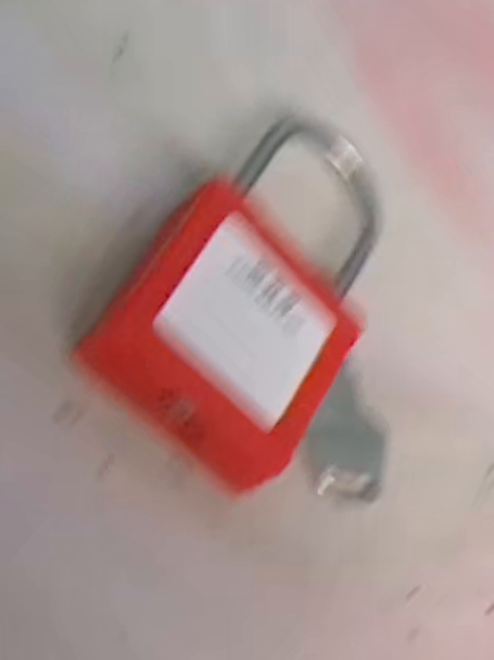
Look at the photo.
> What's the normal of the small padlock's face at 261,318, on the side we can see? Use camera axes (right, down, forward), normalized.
[0.51, -0.36, -0.78]
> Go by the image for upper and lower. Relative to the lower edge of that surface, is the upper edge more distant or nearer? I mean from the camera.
more distant
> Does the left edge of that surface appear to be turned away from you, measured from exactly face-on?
no
